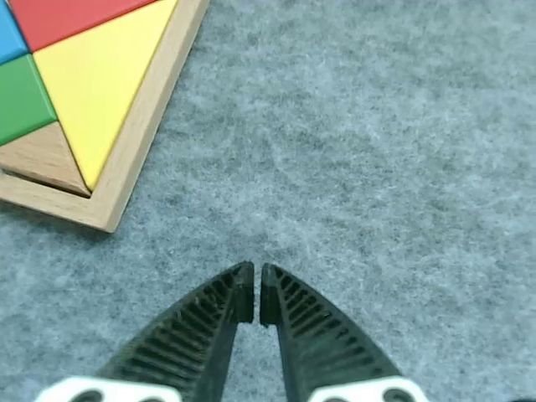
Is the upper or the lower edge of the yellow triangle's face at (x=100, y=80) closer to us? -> Lower.
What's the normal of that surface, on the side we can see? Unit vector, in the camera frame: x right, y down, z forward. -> (0.00, -0.27, -0.96)
